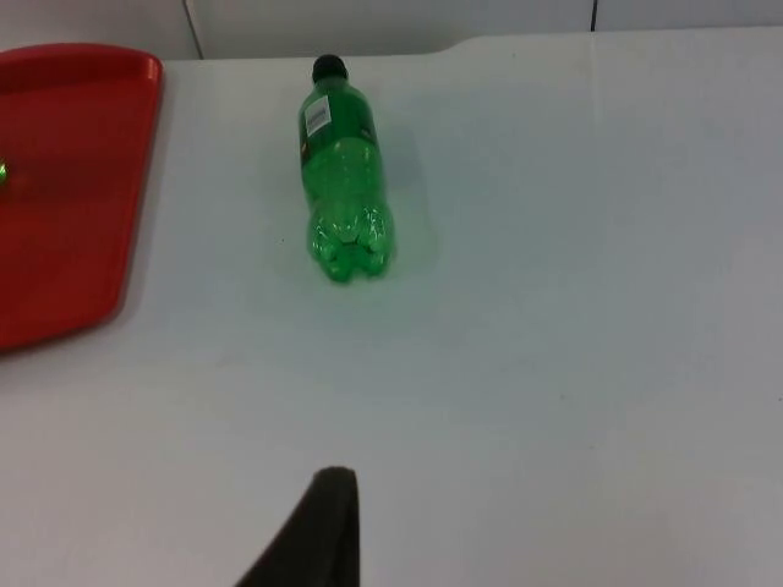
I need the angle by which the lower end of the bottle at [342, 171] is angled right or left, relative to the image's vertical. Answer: 9° right.
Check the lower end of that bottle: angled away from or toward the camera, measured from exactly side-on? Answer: Toward the camera.
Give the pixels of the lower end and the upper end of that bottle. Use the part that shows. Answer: [358, 278] and [324, 55]
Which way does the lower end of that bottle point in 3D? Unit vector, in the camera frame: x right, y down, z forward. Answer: (0.15, 0.81, -0.57)
